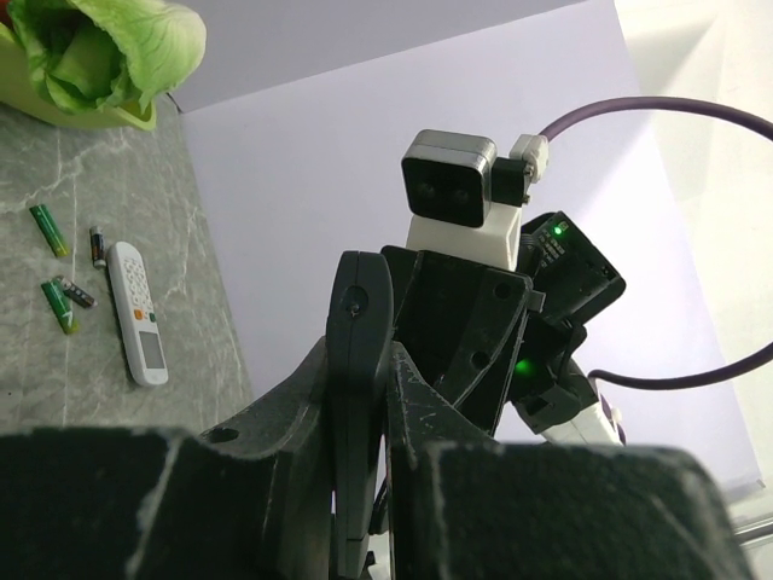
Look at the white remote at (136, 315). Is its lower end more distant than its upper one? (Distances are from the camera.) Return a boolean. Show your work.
Ends: lower (152, 387); upper (120, 241)
Axis, upper to lower (right, down, forward): [0.28, 0.95, -0.12]
Result: false

